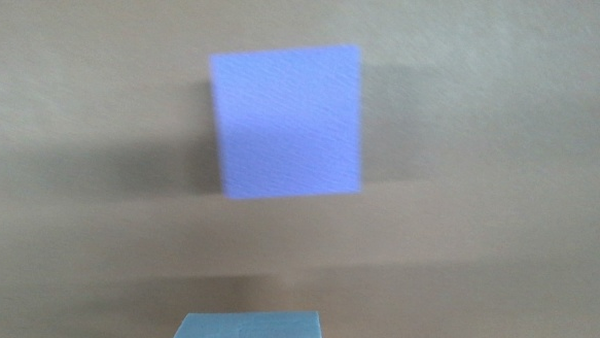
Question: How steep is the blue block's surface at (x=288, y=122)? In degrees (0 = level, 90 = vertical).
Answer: 2°.

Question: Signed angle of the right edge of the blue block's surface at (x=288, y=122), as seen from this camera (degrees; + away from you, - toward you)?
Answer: -2

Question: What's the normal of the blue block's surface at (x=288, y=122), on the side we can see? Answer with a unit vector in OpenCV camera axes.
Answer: (0.00, 0.17, -0.99)

